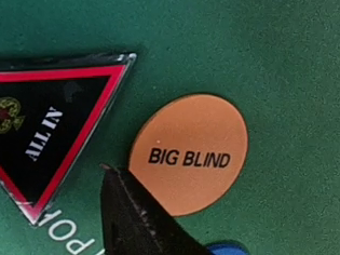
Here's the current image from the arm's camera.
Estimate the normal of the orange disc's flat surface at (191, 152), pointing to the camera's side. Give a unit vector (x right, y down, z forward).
x=0.38, y=0.30, z=-0.87
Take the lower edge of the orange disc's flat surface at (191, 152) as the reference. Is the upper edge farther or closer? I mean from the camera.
closer
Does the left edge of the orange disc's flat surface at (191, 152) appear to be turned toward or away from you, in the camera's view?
toward
